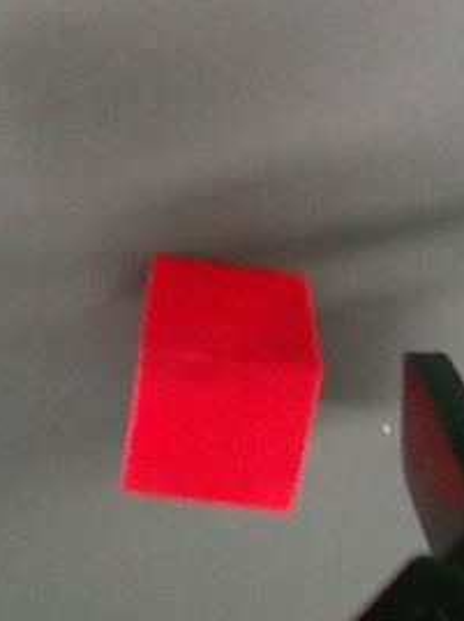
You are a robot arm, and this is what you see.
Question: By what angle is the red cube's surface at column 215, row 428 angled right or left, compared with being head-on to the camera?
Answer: 1° right

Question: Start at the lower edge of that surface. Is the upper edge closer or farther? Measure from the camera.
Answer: closer

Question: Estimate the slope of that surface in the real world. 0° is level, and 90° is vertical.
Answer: 1°

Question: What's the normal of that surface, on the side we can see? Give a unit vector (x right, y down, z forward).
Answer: x=0.03, y=0.52, z=-0.86

